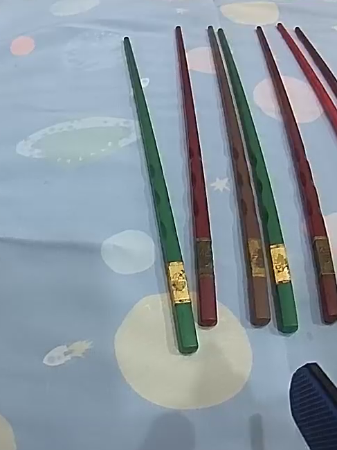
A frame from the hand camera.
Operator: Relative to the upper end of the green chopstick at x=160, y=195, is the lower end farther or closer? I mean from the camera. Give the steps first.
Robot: Ends: lower x=189, y=353; upper x=125, y=37
Axis, upper to lower (right, down, forward): (0.16, 0.79, -0.60)
Result: Closer.
